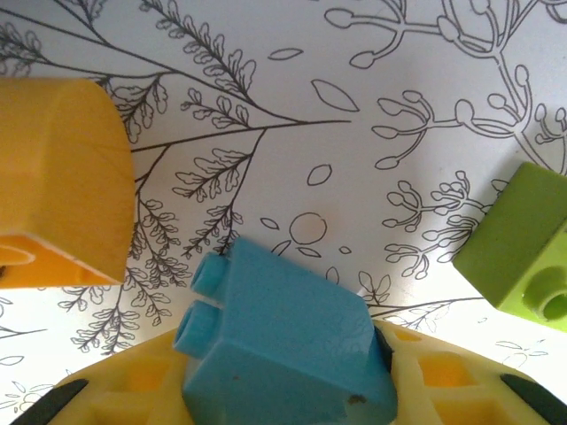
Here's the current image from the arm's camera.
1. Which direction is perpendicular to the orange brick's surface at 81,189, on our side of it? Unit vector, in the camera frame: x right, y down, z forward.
[1.00, -0.01, 0.09]
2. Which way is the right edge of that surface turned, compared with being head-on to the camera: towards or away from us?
away
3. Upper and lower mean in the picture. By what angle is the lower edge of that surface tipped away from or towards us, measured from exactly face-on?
2 degrees towards
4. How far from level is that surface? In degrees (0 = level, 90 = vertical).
89 degrees
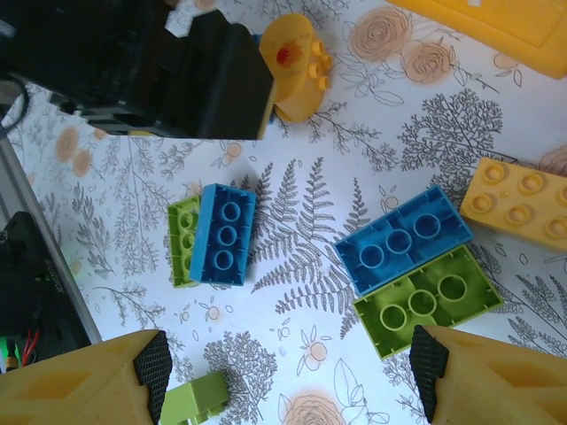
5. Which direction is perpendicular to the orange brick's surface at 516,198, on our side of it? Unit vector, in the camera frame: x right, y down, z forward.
[-0.44, -0.17, -0.88]
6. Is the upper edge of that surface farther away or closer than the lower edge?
farther away
